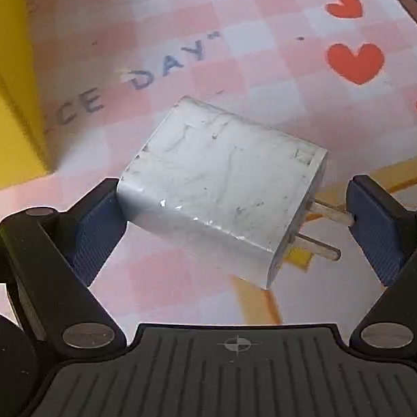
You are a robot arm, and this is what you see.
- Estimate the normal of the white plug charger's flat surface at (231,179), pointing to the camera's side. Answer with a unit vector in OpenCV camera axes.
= [-0.09, -0.47, -0.88]
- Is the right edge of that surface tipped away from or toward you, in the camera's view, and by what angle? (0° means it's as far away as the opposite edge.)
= Toward by 4 degrees.
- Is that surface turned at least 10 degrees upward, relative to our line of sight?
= Yep.
